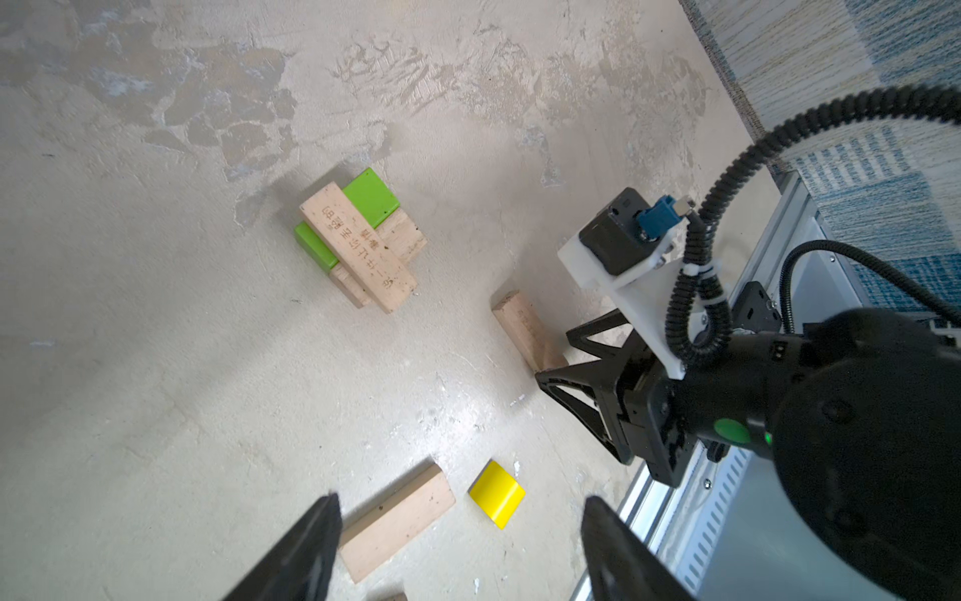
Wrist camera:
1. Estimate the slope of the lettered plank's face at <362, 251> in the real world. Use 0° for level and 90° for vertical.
1 degree
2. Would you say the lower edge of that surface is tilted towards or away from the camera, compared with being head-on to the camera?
towards
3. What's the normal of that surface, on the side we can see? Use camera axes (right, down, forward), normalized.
x=0.45, y=-0.08, z=-0.89
